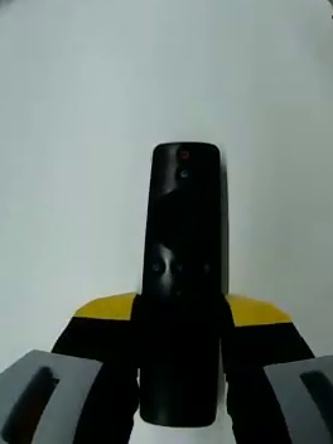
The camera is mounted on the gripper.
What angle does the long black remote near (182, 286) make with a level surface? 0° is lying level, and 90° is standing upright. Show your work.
Ends: upper (190, 142); lower (174, 426)
Axis, lower to upper (right, down, forward): (0.08, -0.95, 0.29)
Up: (-0.09, -0.23, -0.97)
Result: 4°

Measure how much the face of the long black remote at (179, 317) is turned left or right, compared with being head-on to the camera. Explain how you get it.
Normal (right, down, forward): (-0.08, -0.32, -0.95)
Result: 2° left

